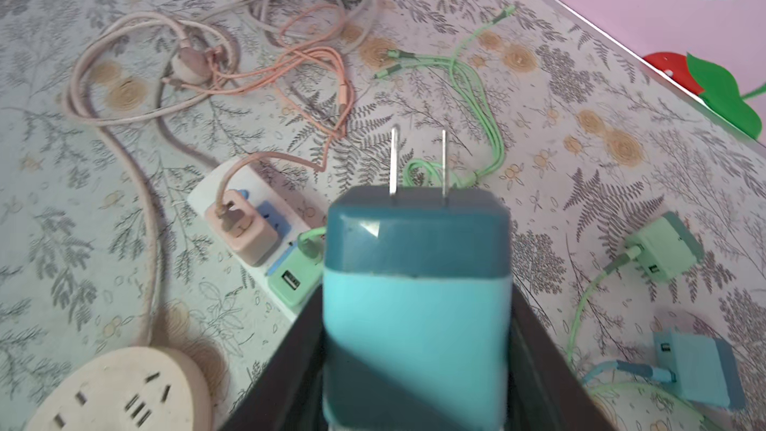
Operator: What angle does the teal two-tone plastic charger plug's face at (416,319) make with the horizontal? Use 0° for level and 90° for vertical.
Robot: 34 degrees.
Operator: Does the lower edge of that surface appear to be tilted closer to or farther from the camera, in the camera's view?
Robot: Farther.
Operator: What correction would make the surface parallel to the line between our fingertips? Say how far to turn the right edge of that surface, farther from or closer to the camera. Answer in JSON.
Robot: {"turn": "farther", "degrees": 3}
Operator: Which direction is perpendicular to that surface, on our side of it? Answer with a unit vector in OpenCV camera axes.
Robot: [-0.13, 0.27, -0.95]
